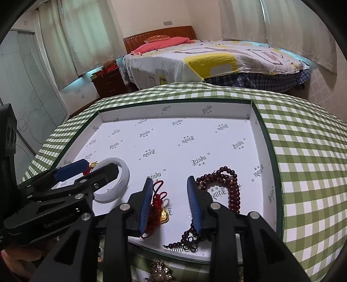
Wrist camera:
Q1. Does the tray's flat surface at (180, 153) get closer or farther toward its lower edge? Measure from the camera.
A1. closer

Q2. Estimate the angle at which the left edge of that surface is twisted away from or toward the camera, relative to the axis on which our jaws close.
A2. away by 13 degrees

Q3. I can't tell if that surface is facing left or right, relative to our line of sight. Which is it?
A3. left

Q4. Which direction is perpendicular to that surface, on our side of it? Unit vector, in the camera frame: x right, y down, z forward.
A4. (-0.20, -0.71, -0.67)

